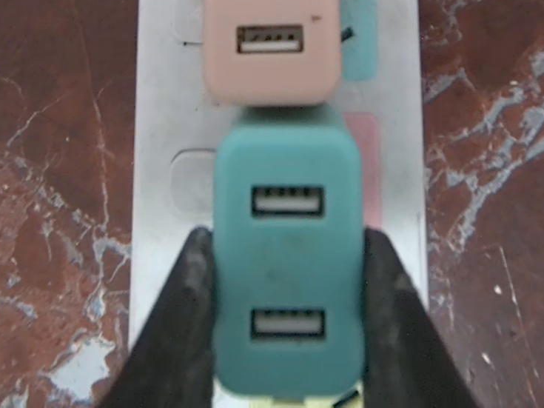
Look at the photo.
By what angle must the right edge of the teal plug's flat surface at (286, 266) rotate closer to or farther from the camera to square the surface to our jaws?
turn it farther from the camera by 2°
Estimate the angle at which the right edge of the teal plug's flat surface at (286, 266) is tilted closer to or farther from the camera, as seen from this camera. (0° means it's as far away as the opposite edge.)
closer by 1°
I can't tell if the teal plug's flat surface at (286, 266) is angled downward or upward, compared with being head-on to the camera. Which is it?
down
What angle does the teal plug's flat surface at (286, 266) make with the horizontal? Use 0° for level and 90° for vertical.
3°
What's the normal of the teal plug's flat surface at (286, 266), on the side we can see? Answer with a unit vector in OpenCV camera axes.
(-0.04, 0.26, -0.97)
